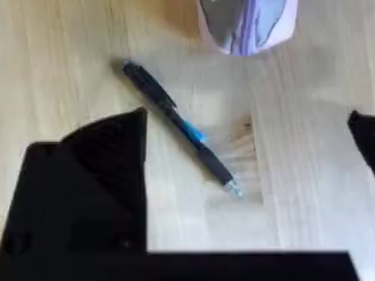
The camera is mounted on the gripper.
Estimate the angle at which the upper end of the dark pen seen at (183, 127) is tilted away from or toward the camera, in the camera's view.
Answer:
0 degrees
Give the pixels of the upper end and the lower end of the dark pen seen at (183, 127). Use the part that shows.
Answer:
(126, 60) and (242, 196)
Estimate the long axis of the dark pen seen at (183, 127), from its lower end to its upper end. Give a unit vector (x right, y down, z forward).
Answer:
(-0.65, -0.76, -0.03)
